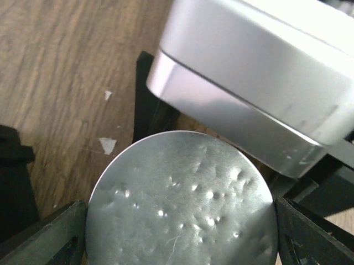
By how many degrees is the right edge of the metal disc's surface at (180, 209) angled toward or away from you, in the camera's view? 1 degree toward.
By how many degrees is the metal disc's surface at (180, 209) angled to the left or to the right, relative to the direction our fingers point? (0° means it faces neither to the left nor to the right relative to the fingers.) 1 degree left.
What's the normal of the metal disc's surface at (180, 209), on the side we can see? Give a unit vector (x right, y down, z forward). [-0.03, -0.26, -0.97]
